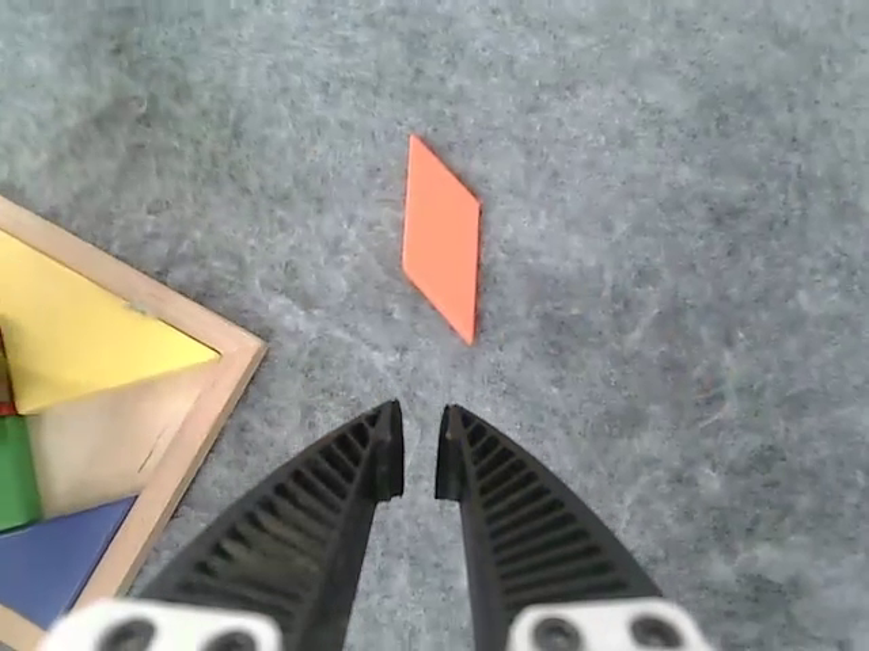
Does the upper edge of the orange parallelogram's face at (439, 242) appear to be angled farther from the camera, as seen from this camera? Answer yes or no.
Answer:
yes
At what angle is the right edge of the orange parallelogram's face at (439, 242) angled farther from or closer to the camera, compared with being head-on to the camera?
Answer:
0°
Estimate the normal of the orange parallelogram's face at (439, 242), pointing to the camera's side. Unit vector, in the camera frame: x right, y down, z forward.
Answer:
(-0.01, -0.14, -0.99)
